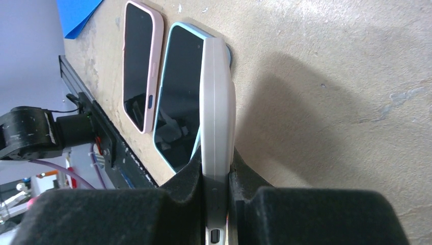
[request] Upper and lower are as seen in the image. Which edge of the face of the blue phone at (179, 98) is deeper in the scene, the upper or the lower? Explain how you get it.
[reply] Normal (right, down, forward): x=-0.72, y=0.19, z=-0.67
Result: Lower
